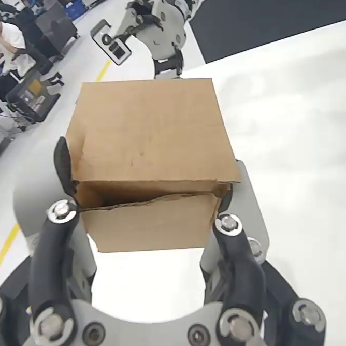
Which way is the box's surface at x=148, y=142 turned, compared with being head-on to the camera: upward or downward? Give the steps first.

Normal (right, down, forward): (0.04, -0.59, -0.81)
Result: Up.

